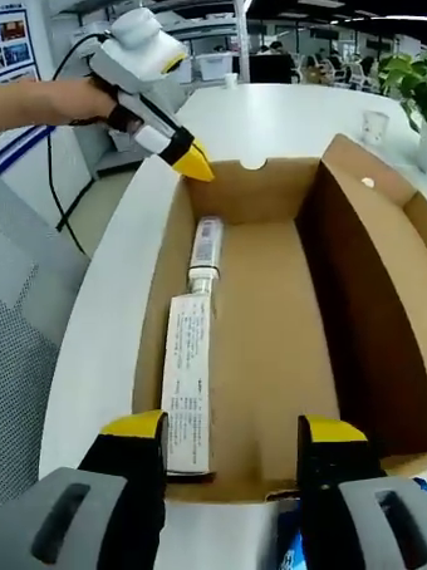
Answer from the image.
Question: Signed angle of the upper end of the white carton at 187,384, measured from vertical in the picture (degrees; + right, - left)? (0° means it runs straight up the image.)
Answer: 0

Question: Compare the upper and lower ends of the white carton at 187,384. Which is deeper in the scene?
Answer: Upper

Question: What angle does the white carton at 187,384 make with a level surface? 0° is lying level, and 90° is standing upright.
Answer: 1 degree

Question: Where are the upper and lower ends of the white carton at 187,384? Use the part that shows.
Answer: 189,293 and 189,474

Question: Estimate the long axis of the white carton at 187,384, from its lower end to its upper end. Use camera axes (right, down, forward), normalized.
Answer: [-0.02, -0.78, 0.63]

